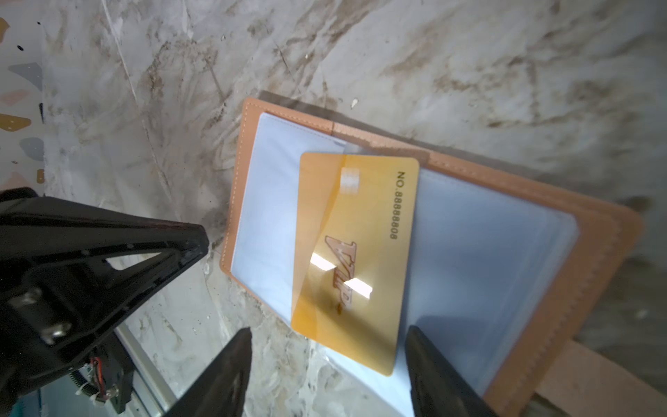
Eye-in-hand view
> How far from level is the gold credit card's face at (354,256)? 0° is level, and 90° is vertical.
1°
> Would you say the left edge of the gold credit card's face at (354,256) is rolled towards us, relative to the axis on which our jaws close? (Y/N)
N
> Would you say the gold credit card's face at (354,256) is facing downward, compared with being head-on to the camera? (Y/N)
Y
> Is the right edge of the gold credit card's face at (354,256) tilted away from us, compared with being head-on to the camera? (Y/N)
N
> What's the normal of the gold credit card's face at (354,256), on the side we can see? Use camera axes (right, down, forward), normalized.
x=-0.47, y=0.08, z=-0.88
